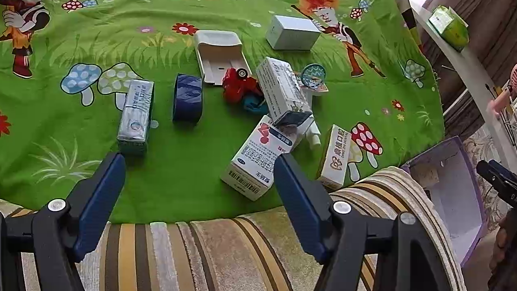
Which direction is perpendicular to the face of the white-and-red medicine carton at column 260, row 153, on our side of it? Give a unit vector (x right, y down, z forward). (0.35, -0.47, -0.81)
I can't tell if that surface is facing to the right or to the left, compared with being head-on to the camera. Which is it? Right.
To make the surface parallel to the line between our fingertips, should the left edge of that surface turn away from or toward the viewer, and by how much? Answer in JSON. {"turn": "away", "degrees": 9}
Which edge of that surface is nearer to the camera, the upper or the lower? Lower.
